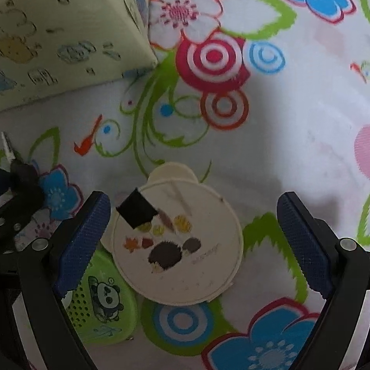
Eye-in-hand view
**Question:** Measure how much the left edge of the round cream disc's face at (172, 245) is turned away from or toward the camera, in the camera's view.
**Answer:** away from the camera by 11°

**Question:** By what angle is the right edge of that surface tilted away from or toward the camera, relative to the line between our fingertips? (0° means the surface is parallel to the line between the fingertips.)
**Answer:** toward the camera by 6°

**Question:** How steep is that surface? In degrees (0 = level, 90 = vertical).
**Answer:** 0°

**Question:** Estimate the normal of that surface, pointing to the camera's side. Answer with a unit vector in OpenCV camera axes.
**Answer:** [-0.13, -0.08, -0.99]

